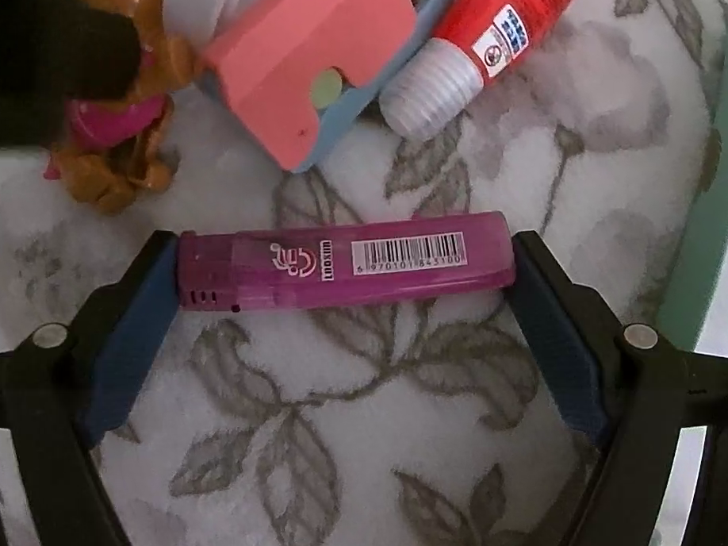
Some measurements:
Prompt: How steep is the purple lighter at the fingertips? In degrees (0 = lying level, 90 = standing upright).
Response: 1°.

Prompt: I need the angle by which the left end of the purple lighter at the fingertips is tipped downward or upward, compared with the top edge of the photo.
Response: Down by 4°.

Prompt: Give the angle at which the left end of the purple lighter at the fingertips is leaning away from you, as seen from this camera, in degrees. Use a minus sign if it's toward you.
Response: 0

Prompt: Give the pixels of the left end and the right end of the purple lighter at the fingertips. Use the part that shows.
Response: (x=176, y=273) and (x=512, y=248)

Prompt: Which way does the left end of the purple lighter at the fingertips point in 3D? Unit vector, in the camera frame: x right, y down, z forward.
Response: x=-1.00, y=0.08, z=-0.04

